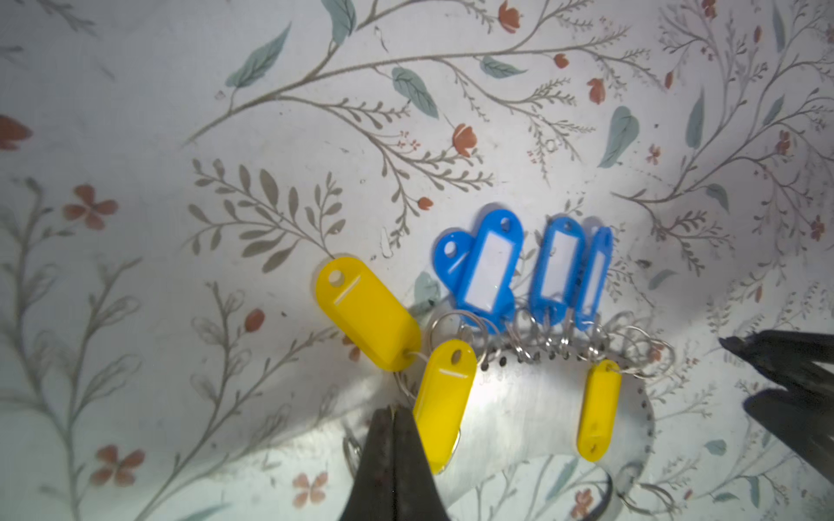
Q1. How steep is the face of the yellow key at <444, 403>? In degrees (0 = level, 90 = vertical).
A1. 4°

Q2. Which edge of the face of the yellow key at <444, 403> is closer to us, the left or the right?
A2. left

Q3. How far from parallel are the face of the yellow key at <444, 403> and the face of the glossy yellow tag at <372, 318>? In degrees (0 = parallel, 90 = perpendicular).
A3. 5°

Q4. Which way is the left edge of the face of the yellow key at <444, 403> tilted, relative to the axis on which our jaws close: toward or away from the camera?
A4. toward

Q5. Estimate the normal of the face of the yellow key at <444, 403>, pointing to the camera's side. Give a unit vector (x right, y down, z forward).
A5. [0.44, 0.06, -0.90]

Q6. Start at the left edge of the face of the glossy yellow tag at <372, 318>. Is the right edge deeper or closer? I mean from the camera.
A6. deeper

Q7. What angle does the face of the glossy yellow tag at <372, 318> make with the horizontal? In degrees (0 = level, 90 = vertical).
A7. 3°

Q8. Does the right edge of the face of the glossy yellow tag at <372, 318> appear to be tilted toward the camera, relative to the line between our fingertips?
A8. no

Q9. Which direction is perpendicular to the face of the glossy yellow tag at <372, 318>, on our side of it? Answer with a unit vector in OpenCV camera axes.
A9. [0.37, 0.02, -0.93]

